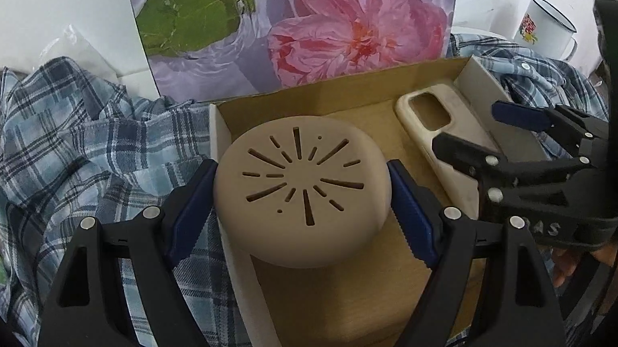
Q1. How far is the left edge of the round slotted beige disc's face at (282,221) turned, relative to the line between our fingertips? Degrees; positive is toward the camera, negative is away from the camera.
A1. -1

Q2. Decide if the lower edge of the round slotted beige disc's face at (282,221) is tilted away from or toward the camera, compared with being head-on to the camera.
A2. Toward.

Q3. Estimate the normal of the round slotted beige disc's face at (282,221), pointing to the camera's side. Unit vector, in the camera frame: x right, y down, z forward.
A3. x=0.01, y=-0.59, z=-0.81

